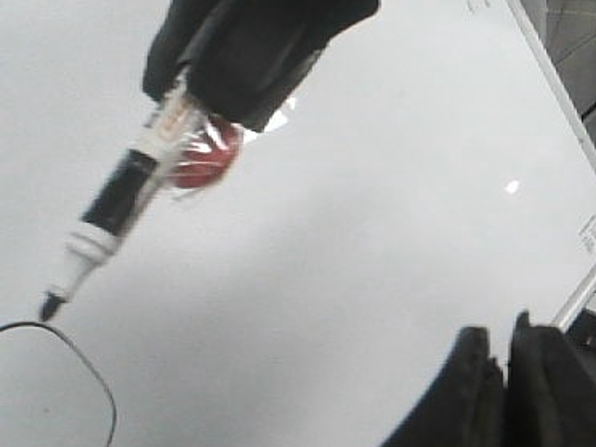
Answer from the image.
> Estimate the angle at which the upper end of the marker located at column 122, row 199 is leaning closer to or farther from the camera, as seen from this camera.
8 degrees farther
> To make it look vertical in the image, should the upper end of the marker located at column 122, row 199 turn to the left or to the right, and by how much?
turn it 33 degrees left
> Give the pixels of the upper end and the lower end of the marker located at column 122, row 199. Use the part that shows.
column 195, row 87 and column 42, row 321
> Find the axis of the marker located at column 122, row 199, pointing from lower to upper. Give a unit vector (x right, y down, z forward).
[0.46, -0.86, 0.20]
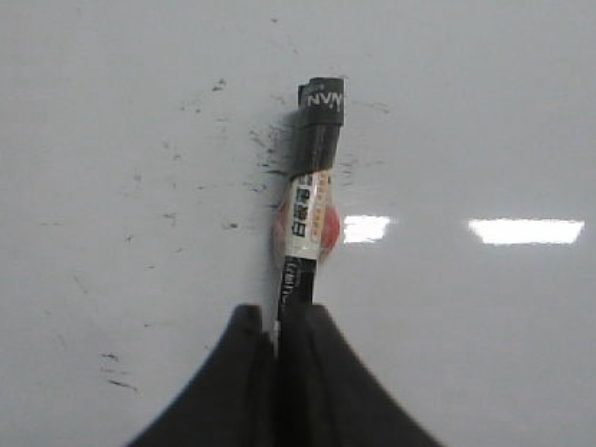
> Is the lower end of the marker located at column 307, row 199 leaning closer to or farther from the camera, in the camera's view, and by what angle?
0 degrees
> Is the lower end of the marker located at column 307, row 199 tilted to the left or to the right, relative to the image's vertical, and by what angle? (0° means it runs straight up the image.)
8 degrees left
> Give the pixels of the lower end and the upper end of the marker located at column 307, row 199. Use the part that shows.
column 291, row 322 and column 324, row 77
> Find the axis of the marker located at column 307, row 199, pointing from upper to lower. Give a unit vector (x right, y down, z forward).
[-0.13, 0.99, 0.04]
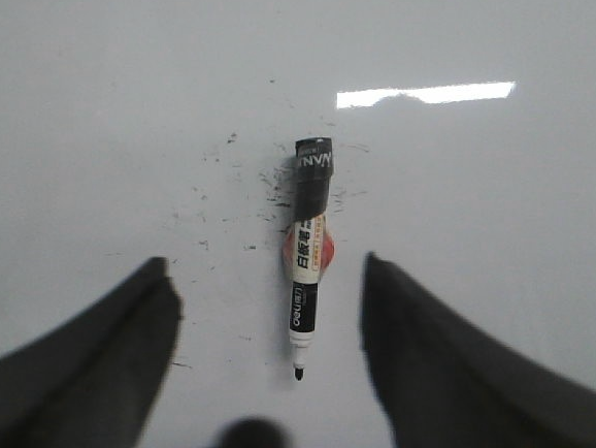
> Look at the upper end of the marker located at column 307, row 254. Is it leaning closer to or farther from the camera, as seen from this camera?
closer
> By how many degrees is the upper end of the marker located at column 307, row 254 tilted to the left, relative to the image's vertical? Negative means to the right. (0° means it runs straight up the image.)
-4
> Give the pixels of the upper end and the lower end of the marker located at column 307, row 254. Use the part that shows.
column 315, row 137 and column 299, row 380
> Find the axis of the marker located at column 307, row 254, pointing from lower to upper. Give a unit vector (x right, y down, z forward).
[0.07, -0.97, -0.22]
